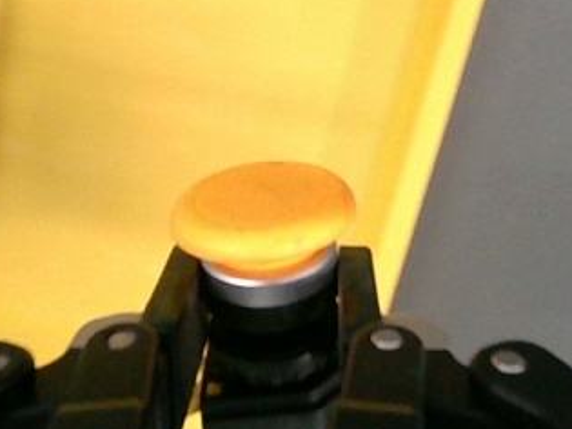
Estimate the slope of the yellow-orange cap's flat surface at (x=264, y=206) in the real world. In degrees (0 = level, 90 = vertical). 88°
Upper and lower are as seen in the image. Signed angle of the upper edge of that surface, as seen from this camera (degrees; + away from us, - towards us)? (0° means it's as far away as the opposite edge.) 61
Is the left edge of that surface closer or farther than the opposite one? Farther
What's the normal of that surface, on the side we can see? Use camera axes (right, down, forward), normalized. (-0.10, -0.86, -0.50)
